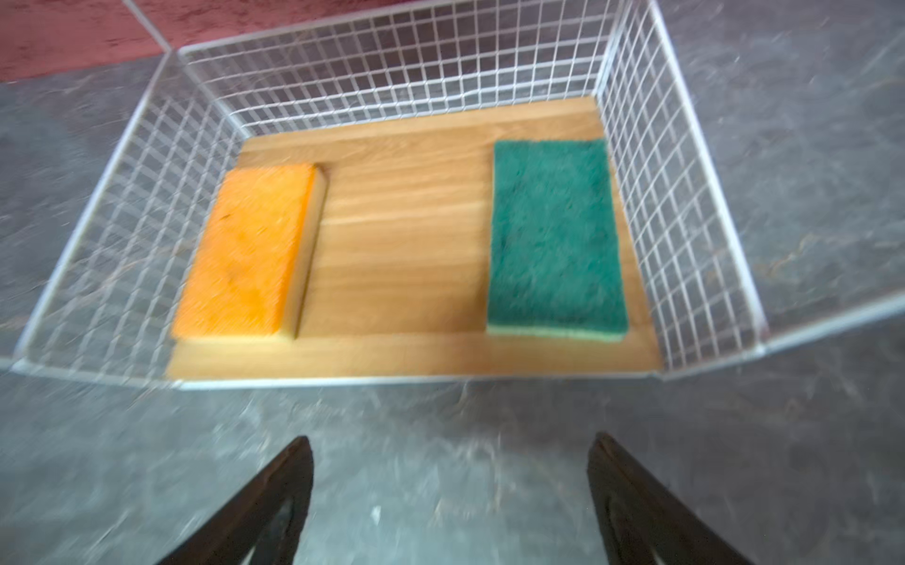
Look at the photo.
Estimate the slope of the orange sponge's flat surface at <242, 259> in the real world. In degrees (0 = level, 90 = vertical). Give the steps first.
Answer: Normal (right, down, forward): [-0.12, -0.38, -0.92]
Up: [-0.13, -0.37, -0.92]
Result: 0 degrees
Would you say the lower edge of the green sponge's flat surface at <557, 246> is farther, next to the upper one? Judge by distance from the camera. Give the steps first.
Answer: Normal (right, down, forward): [-0.14, -0.39, -0.91]
Result: no
